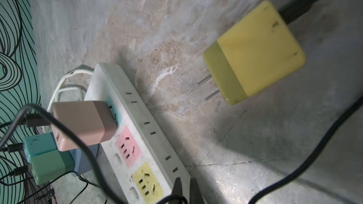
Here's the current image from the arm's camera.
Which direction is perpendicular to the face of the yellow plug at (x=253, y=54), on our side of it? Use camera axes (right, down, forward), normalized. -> [-0.45, 0.03, -0.89]
